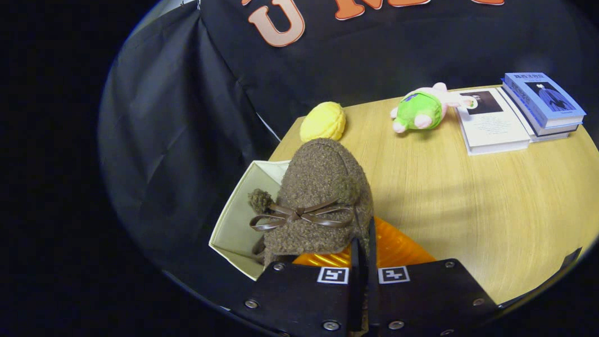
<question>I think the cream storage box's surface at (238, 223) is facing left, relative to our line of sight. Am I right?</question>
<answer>No.</answer>
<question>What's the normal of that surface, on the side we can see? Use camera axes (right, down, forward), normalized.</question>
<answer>(0.59, 0.07, -0.80)</answer>
